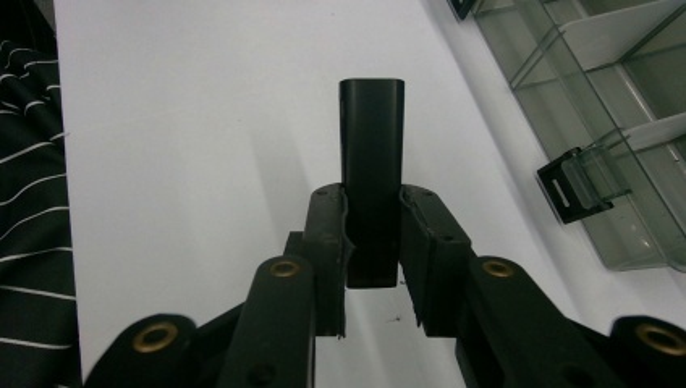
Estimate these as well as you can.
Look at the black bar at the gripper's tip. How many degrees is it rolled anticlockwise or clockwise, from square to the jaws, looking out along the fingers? 4° anticlockwise.
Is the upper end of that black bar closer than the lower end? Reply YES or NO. YES
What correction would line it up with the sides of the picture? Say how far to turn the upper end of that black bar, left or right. Turn it 3° right.
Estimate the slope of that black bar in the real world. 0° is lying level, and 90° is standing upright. 31°.
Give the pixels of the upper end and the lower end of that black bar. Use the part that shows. (367,79) and (377,286)
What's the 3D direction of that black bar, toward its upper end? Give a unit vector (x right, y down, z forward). [-0.07, -0.97, -0.24]
